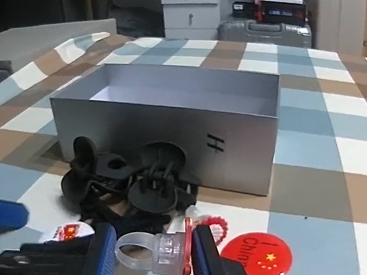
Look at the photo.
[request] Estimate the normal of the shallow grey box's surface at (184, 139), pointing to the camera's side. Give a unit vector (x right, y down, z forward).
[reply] (-0.32, 0.47, -0.82)
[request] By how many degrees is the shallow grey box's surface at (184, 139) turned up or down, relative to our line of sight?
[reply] Down by 30°.
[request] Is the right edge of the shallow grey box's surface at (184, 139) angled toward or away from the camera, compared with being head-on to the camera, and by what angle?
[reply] Toward the camera by 21°.
